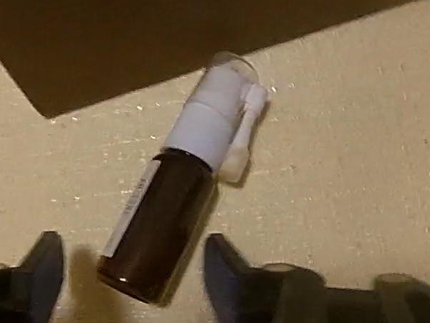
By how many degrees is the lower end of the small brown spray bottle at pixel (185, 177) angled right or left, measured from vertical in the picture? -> 29° left.
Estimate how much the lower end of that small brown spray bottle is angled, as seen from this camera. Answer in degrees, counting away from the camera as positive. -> -21
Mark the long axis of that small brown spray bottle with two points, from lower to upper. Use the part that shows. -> (119, 291) and (248, 62)
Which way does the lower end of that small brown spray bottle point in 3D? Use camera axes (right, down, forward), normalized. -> x=-0.44, y=0.81, z=-0.38
